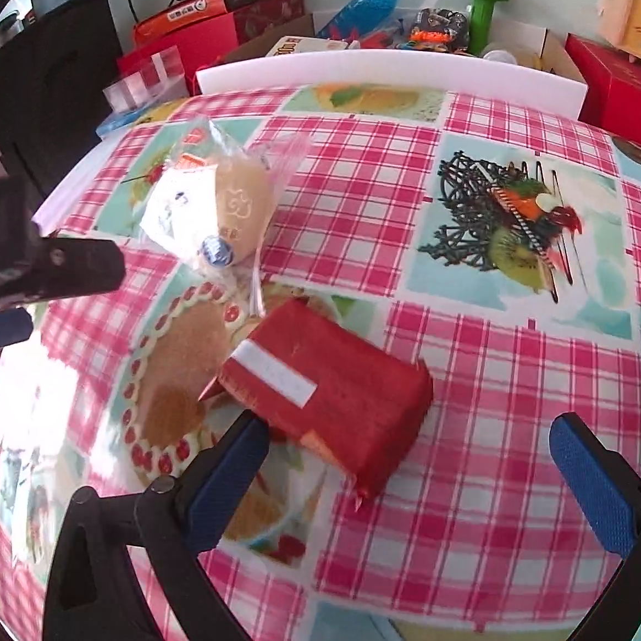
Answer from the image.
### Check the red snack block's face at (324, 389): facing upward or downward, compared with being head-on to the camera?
up

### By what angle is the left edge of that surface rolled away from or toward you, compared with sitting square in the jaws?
1 degree toward

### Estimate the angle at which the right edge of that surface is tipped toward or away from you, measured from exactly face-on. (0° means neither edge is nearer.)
12 degrees toward

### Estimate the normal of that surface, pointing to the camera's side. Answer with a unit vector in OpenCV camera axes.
[-0.20, -0.44, -0.87]

